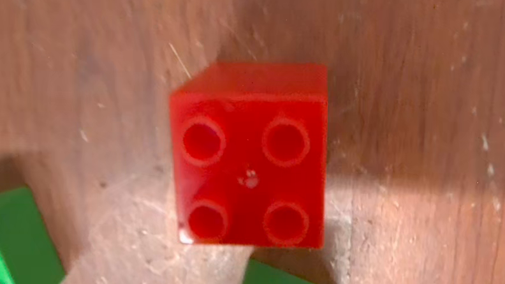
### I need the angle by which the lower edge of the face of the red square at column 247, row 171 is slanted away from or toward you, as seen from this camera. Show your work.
Normal (right, down, forward): x=-0.12, y=0.25, z=-0.96
Result: 18° away

